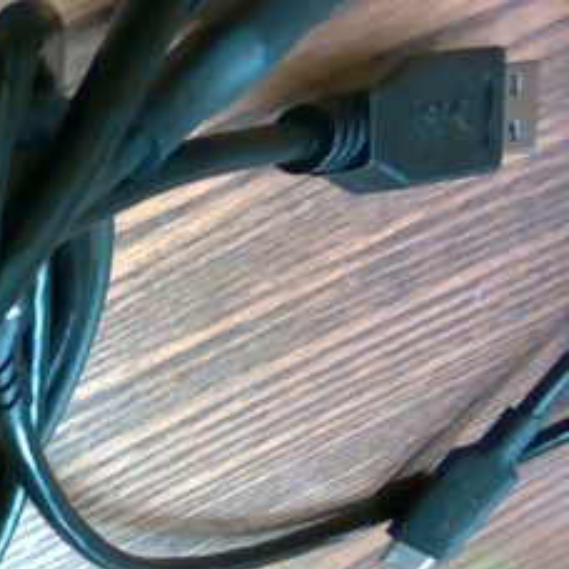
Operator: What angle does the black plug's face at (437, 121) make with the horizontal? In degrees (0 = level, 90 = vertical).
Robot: 31 degrees.
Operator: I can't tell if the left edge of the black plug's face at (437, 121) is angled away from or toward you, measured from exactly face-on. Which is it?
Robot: Toward.
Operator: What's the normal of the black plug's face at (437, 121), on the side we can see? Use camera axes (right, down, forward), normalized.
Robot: (0.48, 0.06, -0.88)
